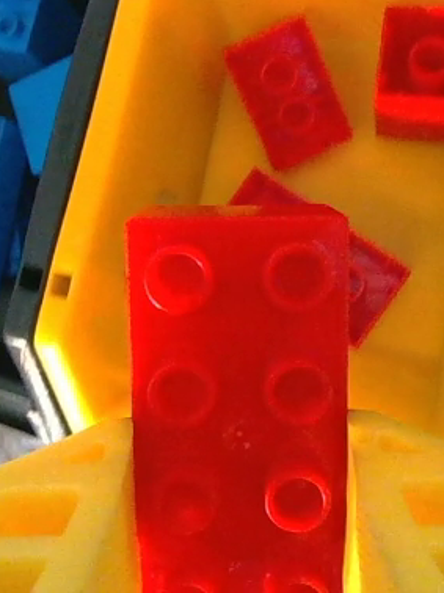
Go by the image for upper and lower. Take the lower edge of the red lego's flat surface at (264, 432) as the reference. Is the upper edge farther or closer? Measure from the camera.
closer

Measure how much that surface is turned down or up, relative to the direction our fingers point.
up by 22 degrees

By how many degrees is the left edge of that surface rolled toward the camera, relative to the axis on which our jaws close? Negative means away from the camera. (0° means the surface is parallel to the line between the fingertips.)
-2

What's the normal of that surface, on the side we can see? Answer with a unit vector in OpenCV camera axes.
(-0.05, 0.18, -0.98)

